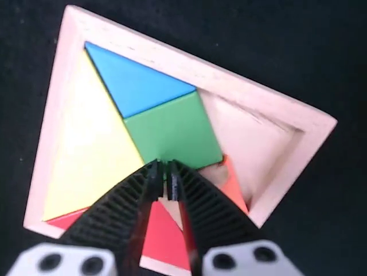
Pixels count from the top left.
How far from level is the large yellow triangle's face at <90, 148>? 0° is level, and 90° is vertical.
2°.
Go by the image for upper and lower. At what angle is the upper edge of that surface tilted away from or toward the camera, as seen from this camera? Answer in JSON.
{"direction": "toward", "degrees": 25}
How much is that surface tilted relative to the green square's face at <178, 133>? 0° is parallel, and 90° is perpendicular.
3°.
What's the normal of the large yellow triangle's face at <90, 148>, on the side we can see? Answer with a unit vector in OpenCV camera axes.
[-0.01, 0.37, -0.93]
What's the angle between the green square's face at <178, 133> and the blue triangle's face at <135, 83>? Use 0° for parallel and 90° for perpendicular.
3°.
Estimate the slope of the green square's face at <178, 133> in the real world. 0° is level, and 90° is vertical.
1°.
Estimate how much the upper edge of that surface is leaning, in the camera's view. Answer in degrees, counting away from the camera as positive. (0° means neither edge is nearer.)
-23
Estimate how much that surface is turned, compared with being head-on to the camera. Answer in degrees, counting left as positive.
2
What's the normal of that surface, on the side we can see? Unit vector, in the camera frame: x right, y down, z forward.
[-0.01, 0.41, -0.91]
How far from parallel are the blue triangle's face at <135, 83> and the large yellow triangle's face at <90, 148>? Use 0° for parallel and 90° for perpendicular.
1°.
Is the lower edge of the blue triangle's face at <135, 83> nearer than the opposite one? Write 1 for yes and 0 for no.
0
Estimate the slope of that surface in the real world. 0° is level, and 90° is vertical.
1°.
